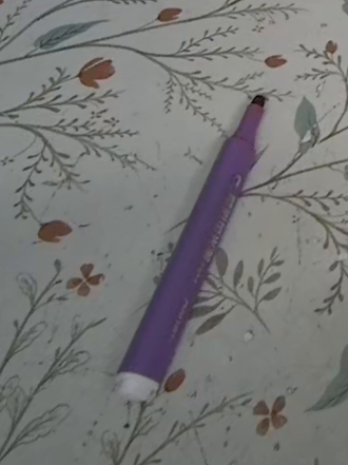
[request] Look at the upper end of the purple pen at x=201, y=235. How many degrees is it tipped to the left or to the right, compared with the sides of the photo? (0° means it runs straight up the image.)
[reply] To the right by 24 degrees.
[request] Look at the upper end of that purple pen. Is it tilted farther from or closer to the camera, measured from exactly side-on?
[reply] Farther from the camera.
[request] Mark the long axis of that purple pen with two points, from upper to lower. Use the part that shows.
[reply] x=263, y=96 and x=128, y=399
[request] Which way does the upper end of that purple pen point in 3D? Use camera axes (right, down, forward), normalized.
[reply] [0.36, -0.87, 0.33]
